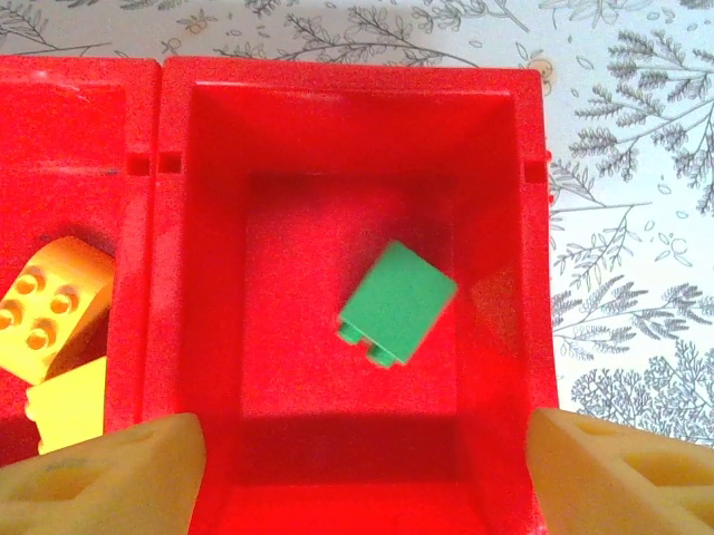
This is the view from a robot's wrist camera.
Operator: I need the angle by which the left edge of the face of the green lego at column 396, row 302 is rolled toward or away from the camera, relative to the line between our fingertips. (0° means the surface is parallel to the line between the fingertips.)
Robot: toward by 2°
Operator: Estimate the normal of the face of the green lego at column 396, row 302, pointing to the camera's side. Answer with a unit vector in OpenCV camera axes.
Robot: [0.03, -0.12, -0.99]
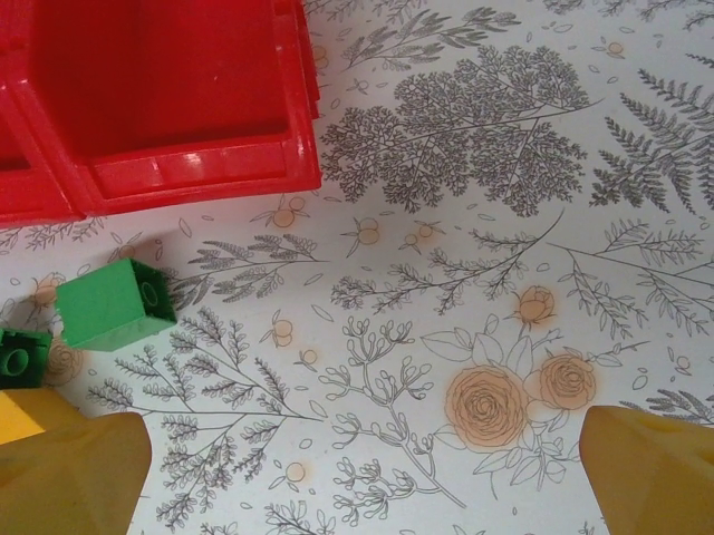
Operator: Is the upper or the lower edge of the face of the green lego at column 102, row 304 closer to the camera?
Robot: lower
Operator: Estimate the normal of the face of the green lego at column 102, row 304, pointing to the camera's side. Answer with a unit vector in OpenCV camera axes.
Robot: [-0.06, -0.22, -0.97]
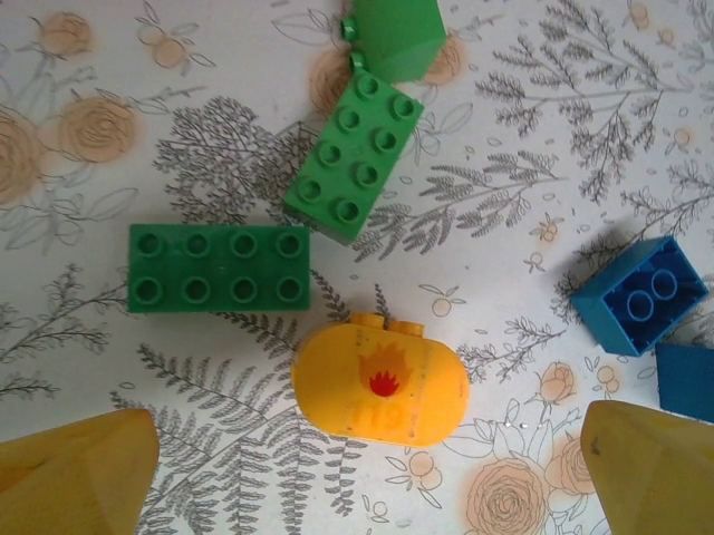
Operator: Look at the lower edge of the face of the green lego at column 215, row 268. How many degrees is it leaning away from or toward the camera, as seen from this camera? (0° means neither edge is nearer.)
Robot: toward by 7°
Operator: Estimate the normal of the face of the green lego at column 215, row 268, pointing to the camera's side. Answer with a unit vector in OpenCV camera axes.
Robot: [0.20, -0.12, -0.97]
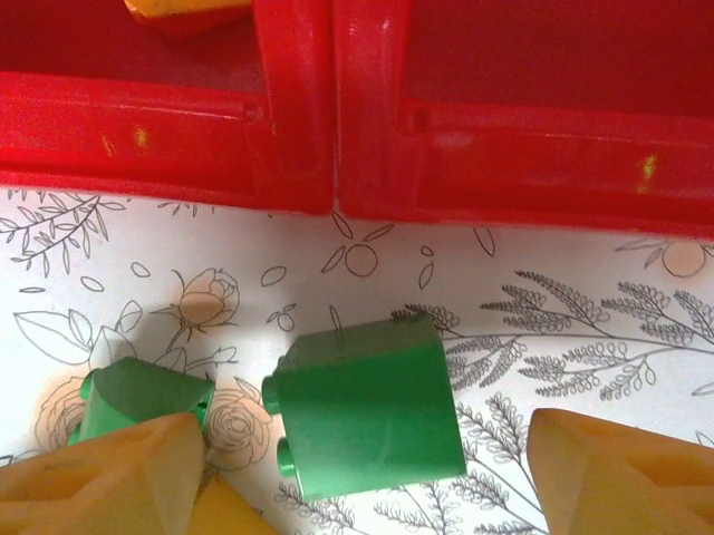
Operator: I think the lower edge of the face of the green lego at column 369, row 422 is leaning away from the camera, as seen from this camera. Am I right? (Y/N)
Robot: Y
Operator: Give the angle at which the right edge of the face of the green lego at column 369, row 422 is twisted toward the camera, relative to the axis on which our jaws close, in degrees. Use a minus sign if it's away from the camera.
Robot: 3
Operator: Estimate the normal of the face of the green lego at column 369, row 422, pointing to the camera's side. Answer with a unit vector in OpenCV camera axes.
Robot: [-0.06, 0.11, -0.99]
